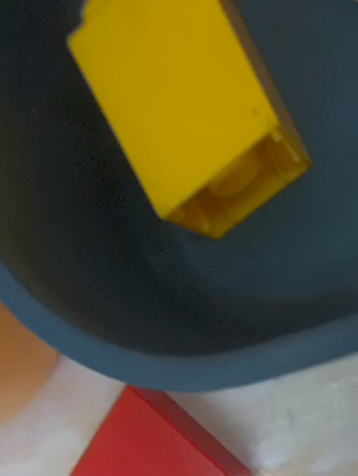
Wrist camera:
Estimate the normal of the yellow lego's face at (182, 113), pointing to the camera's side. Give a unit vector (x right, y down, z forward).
(-0.38, -0.14, -0.91)
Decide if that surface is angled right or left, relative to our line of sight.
left
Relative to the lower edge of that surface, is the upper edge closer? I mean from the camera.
no
